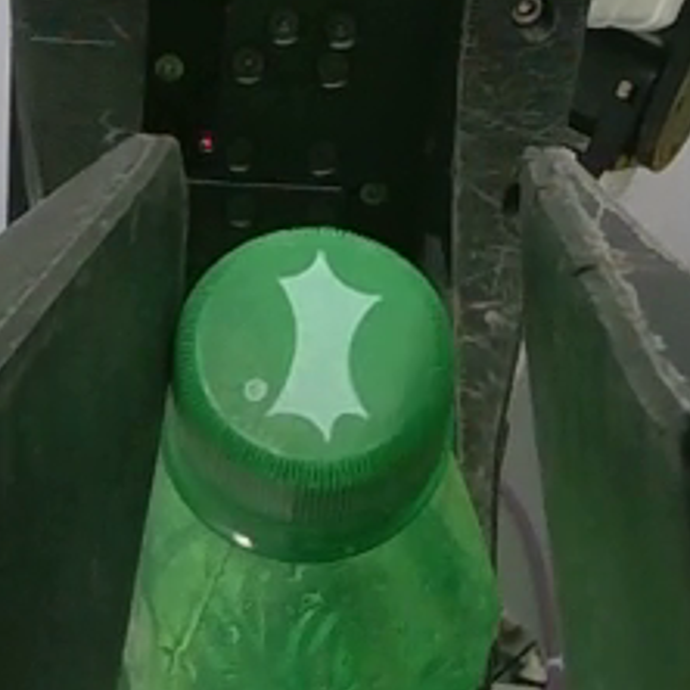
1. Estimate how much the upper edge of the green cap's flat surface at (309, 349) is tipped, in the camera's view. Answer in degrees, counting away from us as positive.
23
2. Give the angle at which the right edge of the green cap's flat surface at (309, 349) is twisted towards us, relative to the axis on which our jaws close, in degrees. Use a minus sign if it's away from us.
-5
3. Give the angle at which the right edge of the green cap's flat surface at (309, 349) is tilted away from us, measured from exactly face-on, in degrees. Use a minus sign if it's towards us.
1
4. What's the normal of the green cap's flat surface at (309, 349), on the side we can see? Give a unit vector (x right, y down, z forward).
[0.04, -0.39, -0.92]
